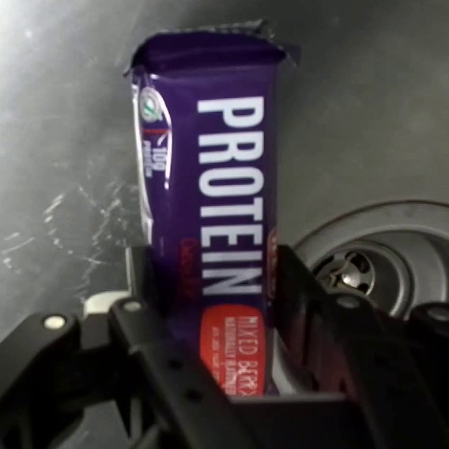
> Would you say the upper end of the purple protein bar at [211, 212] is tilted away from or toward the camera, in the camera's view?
toward the camera
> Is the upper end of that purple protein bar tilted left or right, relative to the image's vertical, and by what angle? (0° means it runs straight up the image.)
5 deg left
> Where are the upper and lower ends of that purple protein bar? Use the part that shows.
[194, 28] and [229, 396]
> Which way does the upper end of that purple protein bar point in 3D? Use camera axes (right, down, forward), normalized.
[-0.08, -0.94, -0.34]
